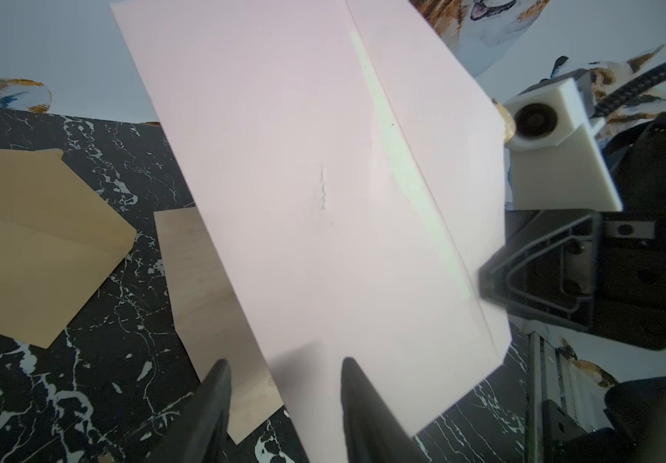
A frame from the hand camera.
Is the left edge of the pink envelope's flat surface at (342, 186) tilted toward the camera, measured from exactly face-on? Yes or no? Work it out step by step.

Normal (right, down, forward): (0.47, -0.09, -0.88)
Result: Yes

